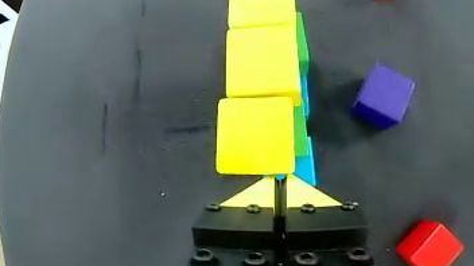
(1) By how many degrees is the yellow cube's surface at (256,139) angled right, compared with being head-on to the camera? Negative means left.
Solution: -8
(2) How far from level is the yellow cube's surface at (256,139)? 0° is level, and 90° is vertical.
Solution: 1°
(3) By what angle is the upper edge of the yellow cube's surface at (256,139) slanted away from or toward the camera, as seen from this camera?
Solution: away from the camera by 7°
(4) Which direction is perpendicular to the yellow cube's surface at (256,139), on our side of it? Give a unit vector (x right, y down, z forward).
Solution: x=-0.20, y=-0.14, z=-0.97
